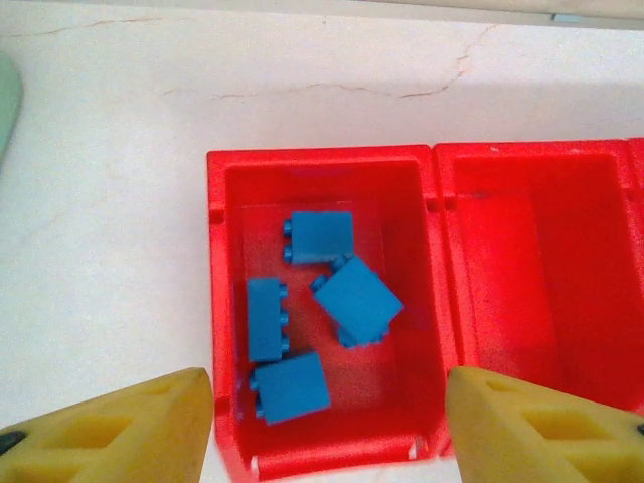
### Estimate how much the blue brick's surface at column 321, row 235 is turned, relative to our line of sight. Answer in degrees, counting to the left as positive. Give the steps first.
Normal (right, down, forward): (0.11, -0.17, -0.98)
Result: -6

